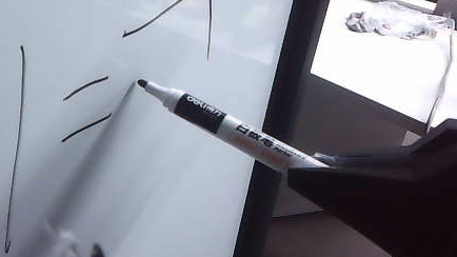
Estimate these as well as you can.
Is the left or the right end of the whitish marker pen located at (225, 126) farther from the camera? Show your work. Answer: Ends: left (138, 81); right (322, 177)
Axis, right to left (right, down, forward): [-0.88, -0.46, 0.15]
Result: the left end
